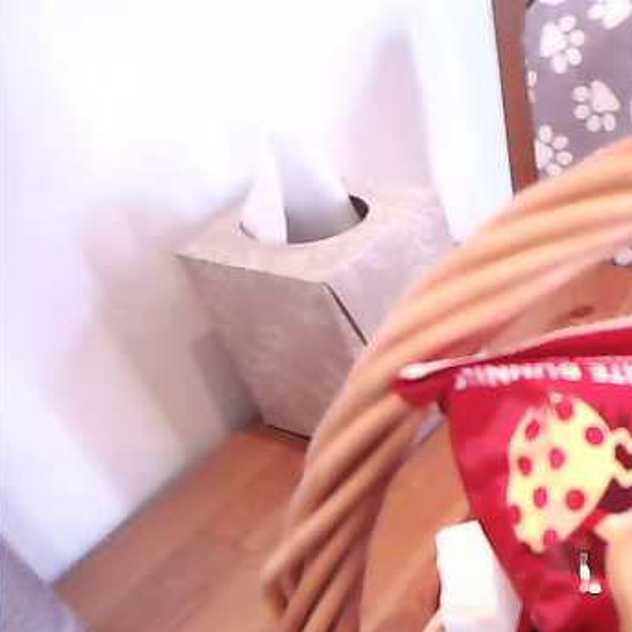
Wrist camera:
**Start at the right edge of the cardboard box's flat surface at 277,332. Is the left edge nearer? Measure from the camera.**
No.

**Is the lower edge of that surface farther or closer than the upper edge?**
Farther.

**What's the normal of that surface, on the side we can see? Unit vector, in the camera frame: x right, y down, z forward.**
[-0.64, 0.56, -0.53]

